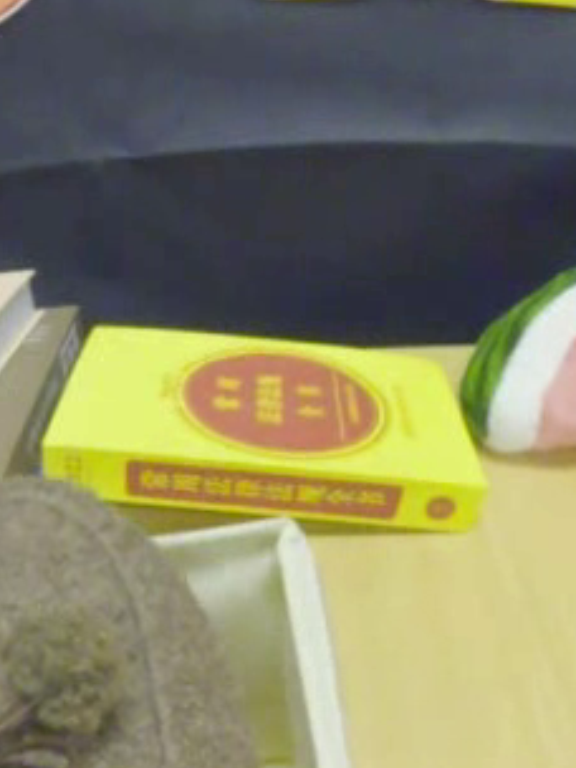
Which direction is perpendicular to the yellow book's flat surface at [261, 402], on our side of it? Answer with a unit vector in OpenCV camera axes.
[0.17, -0.84, -0.51]

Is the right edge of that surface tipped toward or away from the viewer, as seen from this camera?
Away from the viewer.

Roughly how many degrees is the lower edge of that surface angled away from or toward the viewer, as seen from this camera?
Toward the viewer by 57 degrees.

